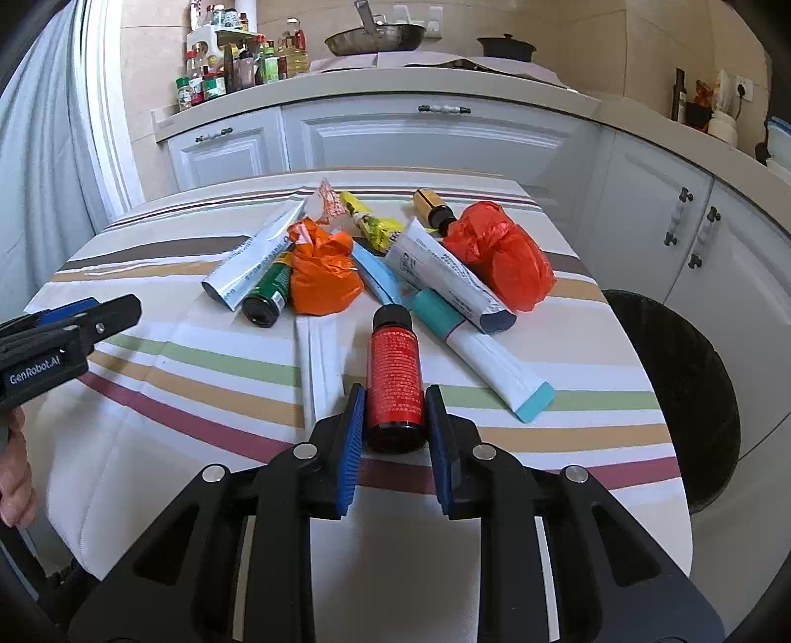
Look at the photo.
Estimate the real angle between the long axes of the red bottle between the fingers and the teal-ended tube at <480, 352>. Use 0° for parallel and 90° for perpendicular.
38 degrees
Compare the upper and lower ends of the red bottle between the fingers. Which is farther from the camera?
upper
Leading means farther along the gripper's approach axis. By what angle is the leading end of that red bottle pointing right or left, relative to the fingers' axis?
4 degrees left
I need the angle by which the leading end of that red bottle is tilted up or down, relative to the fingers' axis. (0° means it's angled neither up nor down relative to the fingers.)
25 degrees up
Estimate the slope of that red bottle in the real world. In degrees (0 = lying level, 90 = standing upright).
3 degrees
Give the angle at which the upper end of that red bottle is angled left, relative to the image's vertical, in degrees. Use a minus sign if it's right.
4
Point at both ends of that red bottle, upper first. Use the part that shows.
<388, 304> and <399, 453>
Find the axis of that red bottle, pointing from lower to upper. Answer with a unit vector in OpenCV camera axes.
x=-0.06, y=-0.65, z=0.76
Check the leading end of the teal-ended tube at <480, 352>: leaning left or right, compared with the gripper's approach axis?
left
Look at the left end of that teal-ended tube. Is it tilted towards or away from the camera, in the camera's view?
away
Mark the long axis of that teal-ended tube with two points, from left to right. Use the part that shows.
<415, 295> and <544, 410>
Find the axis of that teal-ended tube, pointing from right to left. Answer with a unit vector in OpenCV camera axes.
x=-0.63, y=-0.61, z=0.47
